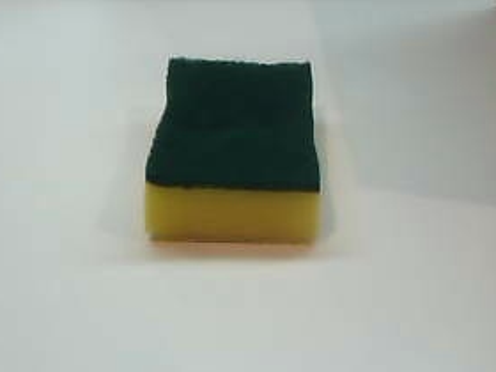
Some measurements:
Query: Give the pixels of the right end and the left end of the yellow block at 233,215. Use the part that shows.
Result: 319,218 and 145,213
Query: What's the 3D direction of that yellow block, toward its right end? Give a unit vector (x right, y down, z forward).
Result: (1.00, 0.03, -0.05)
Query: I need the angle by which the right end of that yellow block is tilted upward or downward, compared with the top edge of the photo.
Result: Down by 2°
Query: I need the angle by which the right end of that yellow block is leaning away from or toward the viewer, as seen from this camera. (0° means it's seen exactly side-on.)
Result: Toward by 4°
